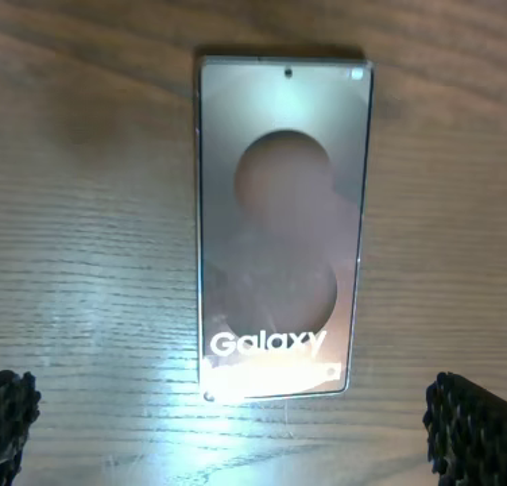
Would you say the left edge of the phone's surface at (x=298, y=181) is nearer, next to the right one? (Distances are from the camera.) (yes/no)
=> yes
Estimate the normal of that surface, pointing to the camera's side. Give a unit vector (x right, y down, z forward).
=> x=0.20, y=0.25, z=-0.95
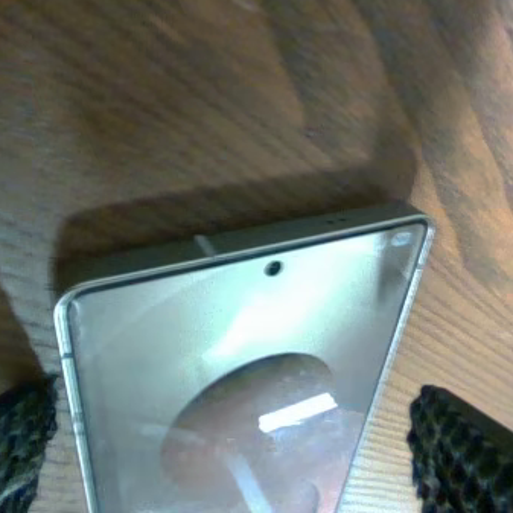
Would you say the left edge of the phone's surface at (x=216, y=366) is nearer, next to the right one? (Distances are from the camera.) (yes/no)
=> yes
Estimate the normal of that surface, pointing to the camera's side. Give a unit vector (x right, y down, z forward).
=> x=0.45, y=0.53, z=-0.72
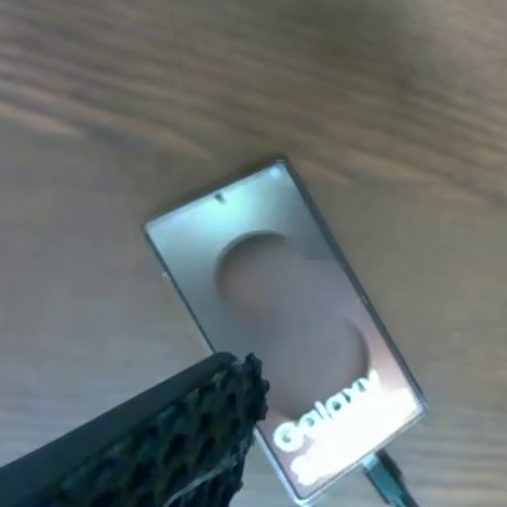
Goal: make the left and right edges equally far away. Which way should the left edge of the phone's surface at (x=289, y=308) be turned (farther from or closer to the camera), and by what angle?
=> turn it 3 degrees farther from the camera
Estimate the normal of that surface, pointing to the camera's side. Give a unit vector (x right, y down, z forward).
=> x=-0.01, y=-0.09, z=-1.00
